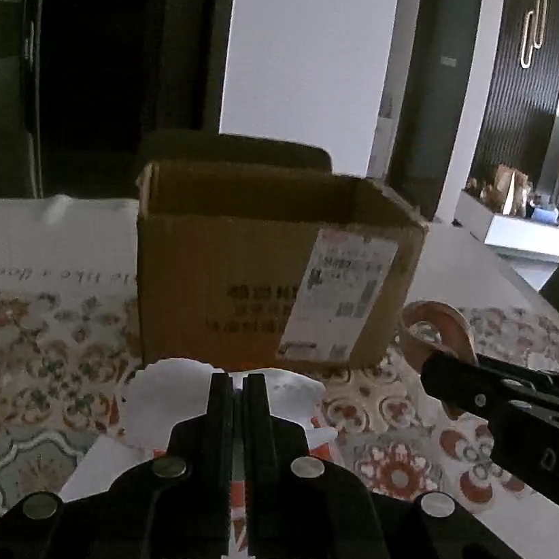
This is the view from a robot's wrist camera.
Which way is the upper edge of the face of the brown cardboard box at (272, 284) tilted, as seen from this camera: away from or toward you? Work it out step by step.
Normal (right, down, forward): x=0.23, y=0.53, z=-0.81
Result: toward
